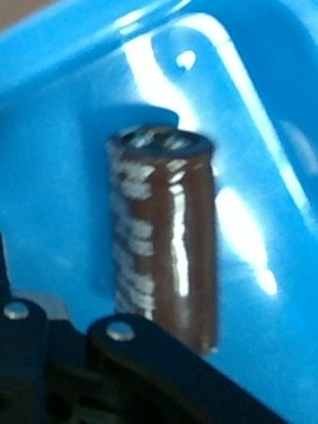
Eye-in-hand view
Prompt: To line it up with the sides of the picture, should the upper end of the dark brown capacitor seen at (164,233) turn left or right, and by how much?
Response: Turn it right by 3°

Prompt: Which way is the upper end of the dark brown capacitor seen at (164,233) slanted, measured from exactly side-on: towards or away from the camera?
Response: Towards

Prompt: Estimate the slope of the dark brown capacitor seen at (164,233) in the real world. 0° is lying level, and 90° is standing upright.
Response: 0°

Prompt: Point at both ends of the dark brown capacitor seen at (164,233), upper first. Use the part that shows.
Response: (159,125) and (170,351)

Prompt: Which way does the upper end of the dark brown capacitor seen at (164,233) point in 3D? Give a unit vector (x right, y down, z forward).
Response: (-0.02, -0.91, -0.42)

